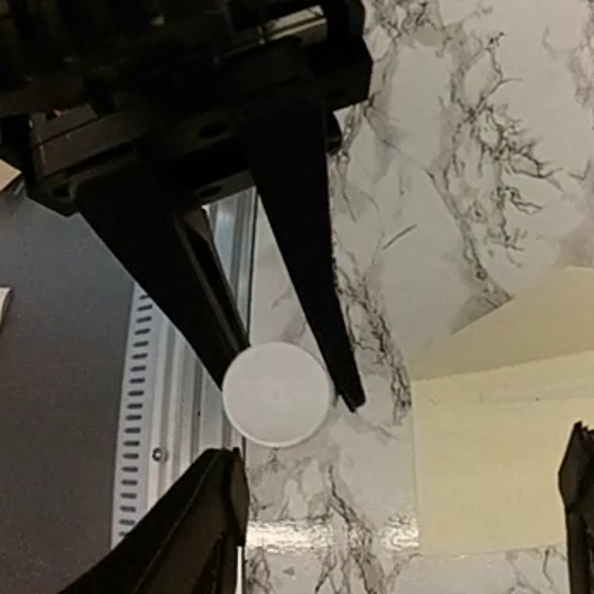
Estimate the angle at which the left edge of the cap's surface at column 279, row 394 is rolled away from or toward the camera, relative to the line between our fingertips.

5 deg away from the camera

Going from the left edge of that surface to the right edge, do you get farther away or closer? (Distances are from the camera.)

closer

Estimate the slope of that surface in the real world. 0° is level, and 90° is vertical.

19 deg

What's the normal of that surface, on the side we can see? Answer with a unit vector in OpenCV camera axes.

[-0.22, -0.23, -0.95]

